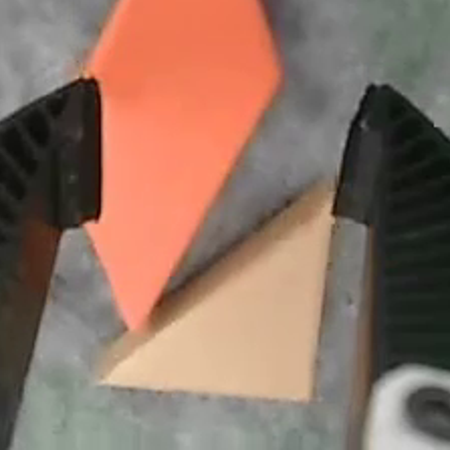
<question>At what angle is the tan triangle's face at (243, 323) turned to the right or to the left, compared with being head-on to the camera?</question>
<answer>Right by 7 degrees</answer>
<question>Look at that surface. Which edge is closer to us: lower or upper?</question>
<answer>Upper</answer>
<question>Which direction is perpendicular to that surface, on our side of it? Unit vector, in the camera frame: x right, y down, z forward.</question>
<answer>[0.08, 0.52, -0.85]</answer>
